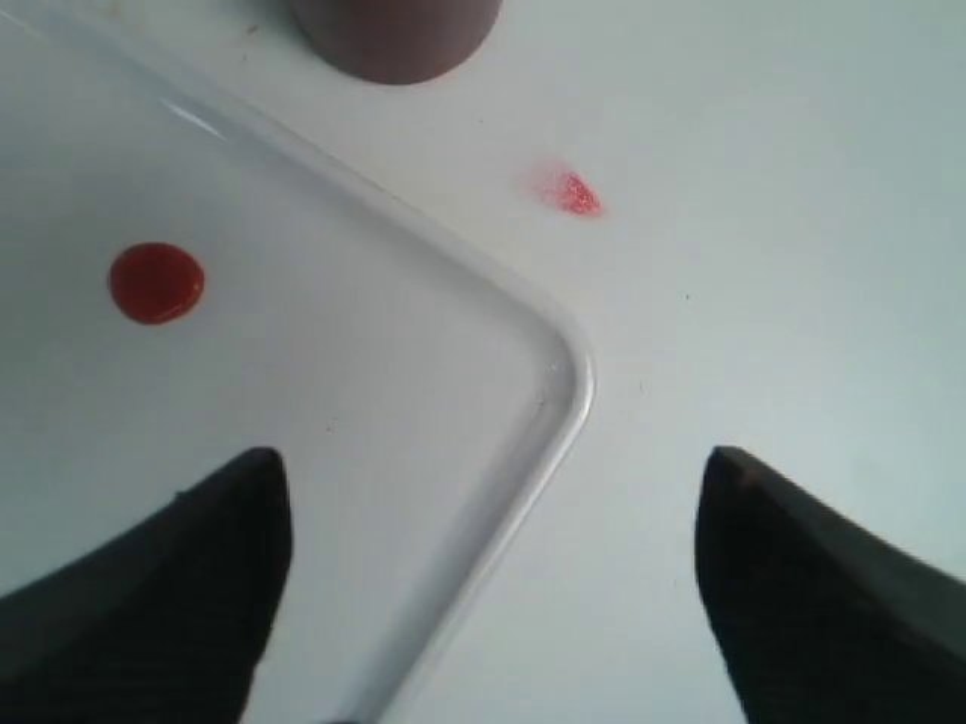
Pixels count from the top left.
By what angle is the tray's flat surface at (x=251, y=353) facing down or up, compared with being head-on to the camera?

Down by 2 degrees.

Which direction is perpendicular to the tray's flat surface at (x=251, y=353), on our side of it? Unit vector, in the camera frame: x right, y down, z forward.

x=0.03, y=0.04, z=-1.00

